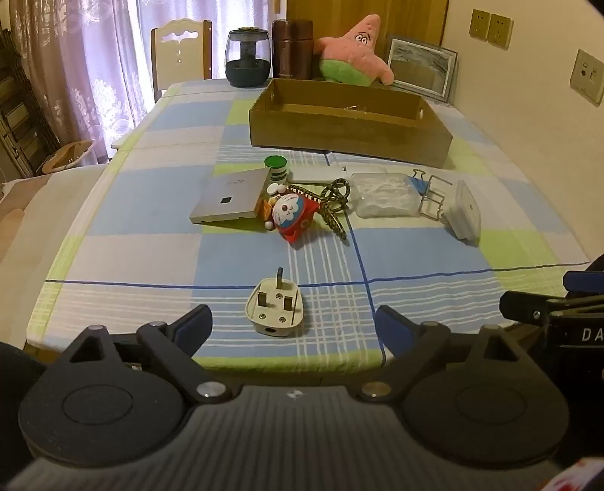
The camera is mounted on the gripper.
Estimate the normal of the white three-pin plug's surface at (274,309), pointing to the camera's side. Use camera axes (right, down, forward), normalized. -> x=0.08, y=-0.66, z=-0.75
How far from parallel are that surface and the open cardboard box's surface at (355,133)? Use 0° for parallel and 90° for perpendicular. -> 89°.
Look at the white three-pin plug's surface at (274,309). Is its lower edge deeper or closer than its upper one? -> Closer.
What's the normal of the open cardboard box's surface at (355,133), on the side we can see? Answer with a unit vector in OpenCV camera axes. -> x=-0.10, y=0.75, z=-0.66
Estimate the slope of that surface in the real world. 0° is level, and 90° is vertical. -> 89°.
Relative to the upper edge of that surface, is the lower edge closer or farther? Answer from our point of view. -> Farther.
